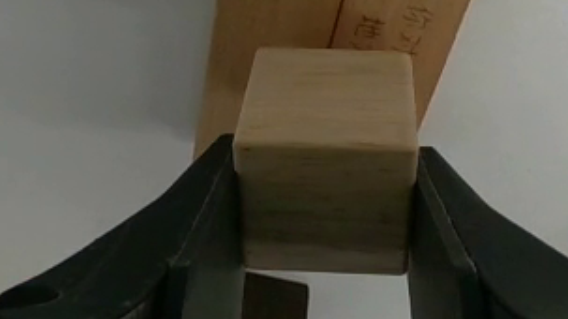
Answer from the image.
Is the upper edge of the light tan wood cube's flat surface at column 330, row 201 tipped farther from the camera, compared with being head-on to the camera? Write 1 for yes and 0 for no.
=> 0
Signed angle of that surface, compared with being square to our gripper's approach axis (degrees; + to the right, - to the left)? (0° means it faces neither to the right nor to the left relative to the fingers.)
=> -5
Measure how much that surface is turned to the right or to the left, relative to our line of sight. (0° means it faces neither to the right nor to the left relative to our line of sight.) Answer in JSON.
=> {"direction": "left", "degrees": 5}
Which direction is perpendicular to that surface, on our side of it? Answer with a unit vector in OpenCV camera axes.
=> (-0.13, 0.59, -0.80)
